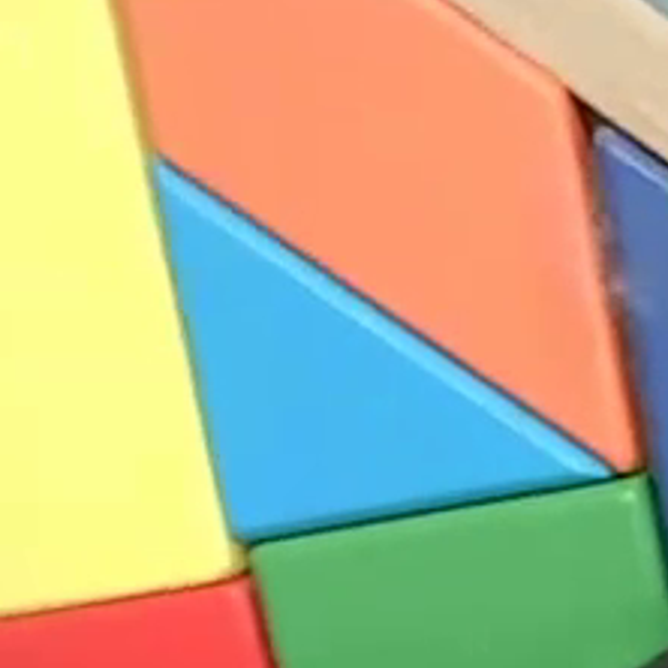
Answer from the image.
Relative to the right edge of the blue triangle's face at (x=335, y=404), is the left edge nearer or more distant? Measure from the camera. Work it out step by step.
Normal (right, down, forward): (-0.37, 0.06, -0.93)
Result: more distant
